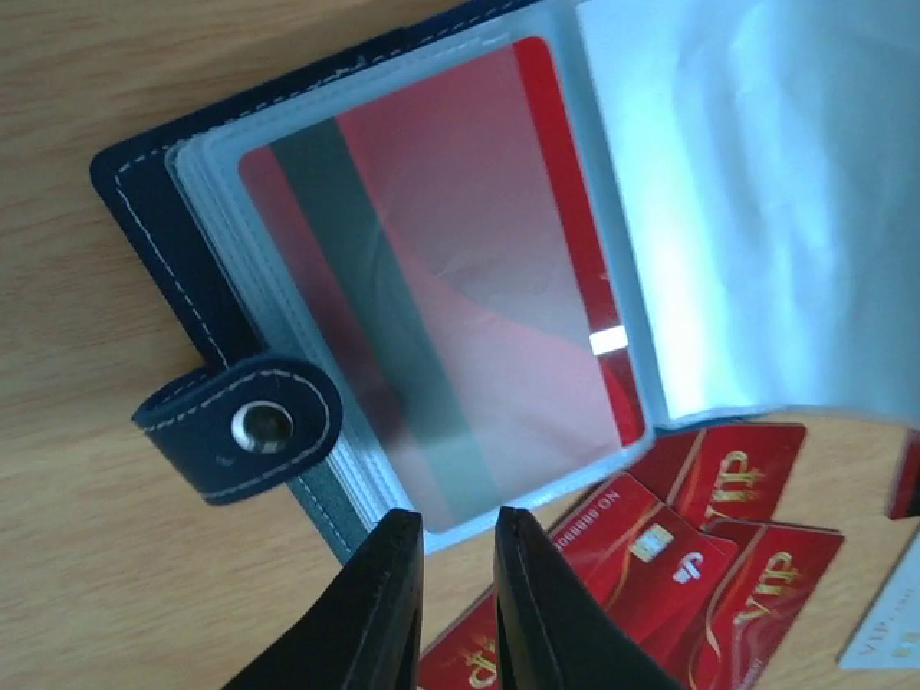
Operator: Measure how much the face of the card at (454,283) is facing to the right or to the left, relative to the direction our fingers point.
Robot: 13° to the right.
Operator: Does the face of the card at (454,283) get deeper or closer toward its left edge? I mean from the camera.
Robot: Closer.
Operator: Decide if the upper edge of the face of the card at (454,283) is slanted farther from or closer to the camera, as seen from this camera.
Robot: Closer to the camera.
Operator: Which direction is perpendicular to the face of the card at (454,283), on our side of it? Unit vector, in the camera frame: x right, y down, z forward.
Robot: x=0.22, y=0.38, z=-0.90
